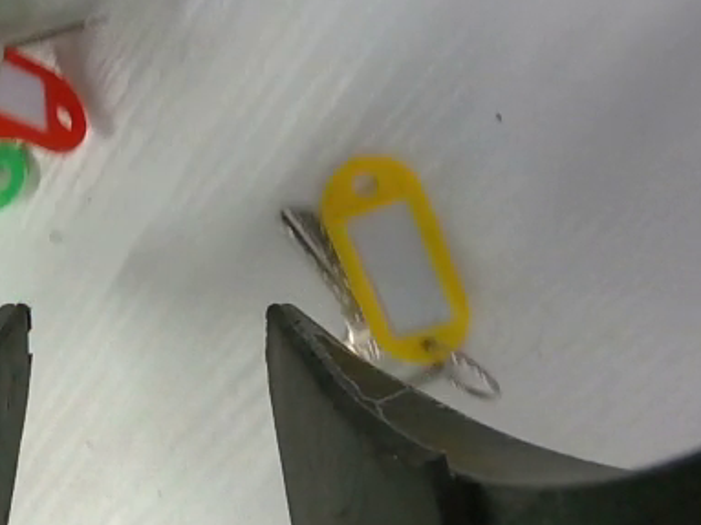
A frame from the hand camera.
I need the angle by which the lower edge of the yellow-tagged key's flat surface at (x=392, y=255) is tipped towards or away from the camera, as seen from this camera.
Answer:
Away by 18°
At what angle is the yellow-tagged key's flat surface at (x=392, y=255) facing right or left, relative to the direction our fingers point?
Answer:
Left by 17°
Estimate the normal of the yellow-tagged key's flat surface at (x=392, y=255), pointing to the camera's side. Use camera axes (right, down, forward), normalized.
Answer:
(0.00, 0.31, -0.95)
